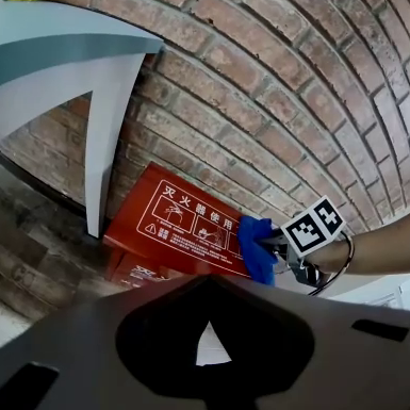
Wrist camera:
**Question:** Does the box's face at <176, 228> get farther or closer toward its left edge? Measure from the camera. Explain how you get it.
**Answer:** Normal (right, down, forward): x=0.53, y=-0.42, z=-0.74
Result: closer

